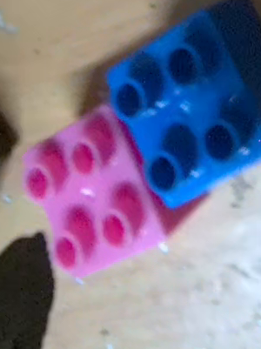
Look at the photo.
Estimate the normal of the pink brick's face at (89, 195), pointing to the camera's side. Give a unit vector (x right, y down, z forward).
x=-0.45, y=0.36, z=-0.81
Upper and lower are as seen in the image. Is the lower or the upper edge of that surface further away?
Lower
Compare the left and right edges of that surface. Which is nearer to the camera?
Right
